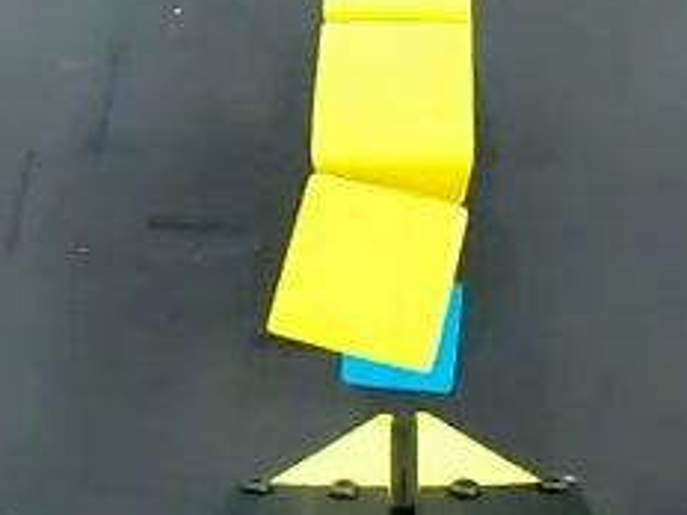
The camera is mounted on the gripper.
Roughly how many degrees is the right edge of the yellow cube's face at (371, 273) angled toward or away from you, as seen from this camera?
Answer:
Toward me by 4 degrees
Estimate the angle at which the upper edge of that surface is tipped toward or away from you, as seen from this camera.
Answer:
Away from me by 10 degrees
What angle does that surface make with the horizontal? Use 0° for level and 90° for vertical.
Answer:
2 degrees
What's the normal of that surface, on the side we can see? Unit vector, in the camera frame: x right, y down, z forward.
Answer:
[-0.10, -0.20, -0.97]
